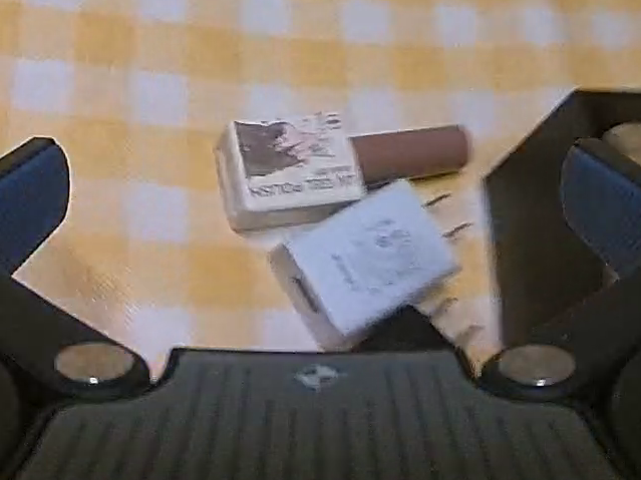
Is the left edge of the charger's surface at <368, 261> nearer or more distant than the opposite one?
Nearer

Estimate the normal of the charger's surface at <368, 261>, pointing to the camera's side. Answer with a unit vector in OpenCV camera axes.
(0.25, -0.25, -0.94)

